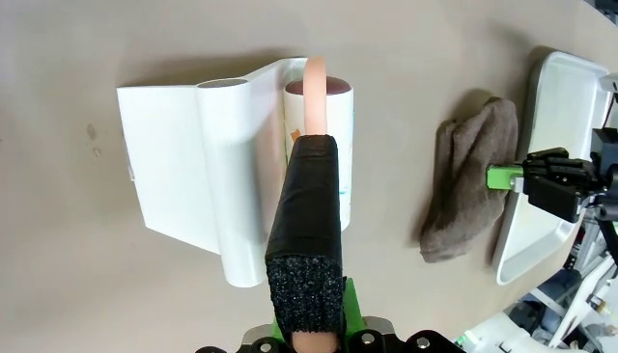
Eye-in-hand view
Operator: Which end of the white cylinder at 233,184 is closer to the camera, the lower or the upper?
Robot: the upper end
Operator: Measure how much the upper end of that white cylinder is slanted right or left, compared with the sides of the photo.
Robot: left by 7 degrees
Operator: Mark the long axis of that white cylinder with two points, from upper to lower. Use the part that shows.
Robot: 222,80 and 248,287
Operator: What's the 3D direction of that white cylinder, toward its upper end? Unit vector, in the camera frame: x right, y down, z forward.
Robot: x=-0.02, y=-0.91, z=-0.41
